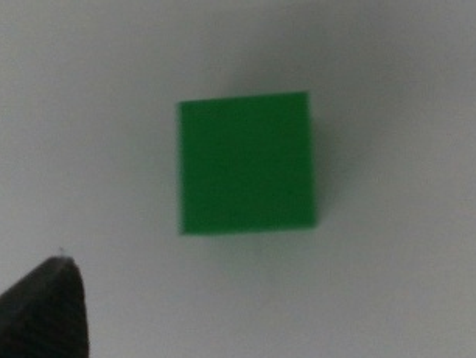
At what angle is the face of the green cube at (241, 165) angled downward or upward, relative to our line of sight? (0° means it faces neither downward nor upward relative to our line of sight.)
2° up.
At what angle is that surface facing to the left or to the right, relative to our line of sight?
8° left.
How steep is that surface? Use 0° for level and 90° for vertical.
5°.
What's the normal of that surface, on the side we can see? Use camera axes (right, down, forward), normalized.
x=-0.14, y=-0.02, z=-0.99
